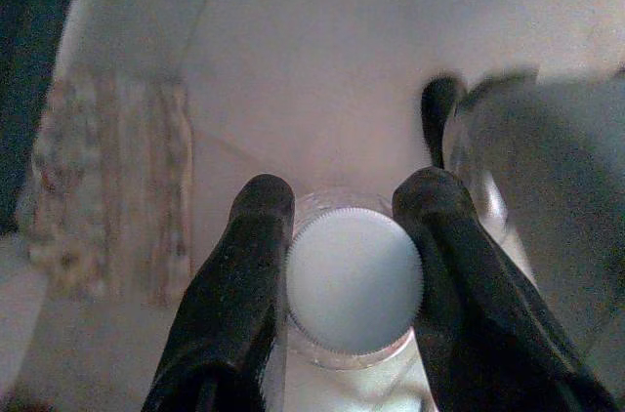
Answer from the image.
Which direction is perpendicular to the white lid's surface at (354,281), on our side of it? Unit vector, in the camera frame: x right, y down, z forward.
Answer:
[-0.03, -0.18, -0.98]
